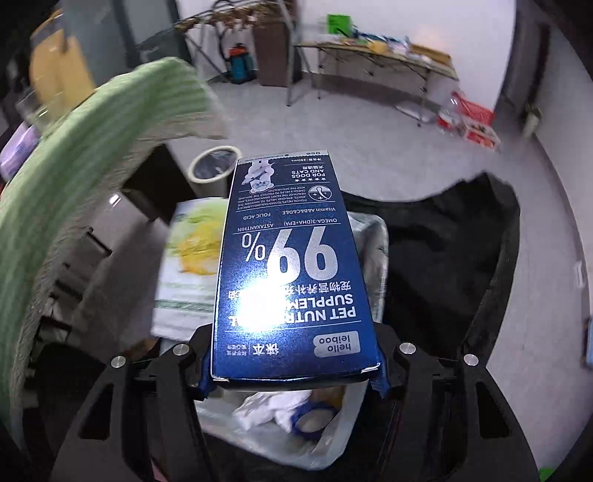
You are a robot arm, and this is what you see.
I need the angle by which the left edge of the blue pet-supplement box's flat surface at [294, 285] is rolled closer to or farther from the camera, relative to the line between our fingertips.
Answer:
Farther by 3°
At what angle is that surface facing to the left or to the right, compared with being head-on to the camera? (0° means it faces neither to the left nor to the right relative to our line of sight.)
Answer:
Left by 4°
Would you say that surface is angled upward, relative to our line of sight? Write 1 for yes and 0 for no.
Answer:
1
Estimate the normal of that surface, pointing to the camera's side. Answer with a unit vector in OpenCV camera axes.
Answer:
x=-0.05, y=-0.62, z=-0.78
